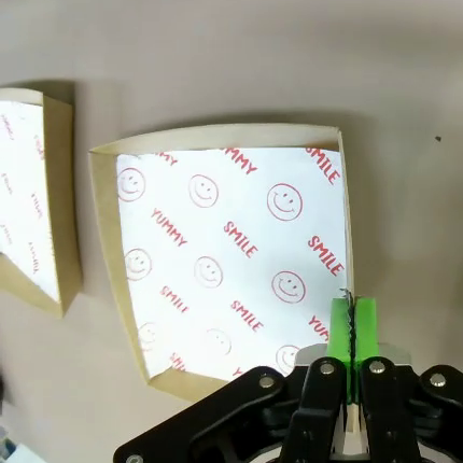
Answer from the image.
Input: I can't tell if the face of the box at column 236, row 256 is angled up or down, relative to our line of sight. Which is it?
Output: Down
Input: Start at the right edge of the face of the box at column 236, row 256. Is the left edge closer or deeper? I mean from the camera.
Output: Deeper
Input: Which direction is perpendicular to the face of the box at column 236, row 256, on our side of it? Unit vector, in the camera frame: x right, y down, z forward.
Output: (-0.45, 0.27, -0.85)
